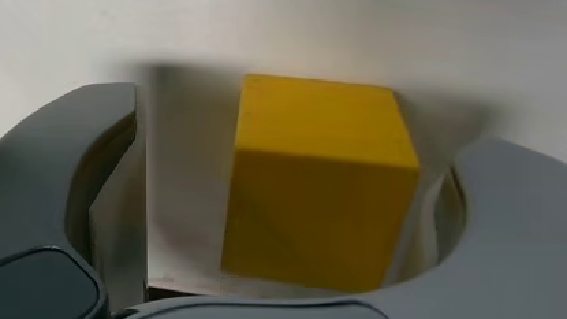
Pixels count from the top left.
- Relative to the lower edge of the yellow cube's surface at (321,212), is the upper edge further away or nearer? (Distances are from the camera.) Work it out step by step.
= Normal (right, down, forward): (0.04, 0.40, -0.91)
Result: Nearer
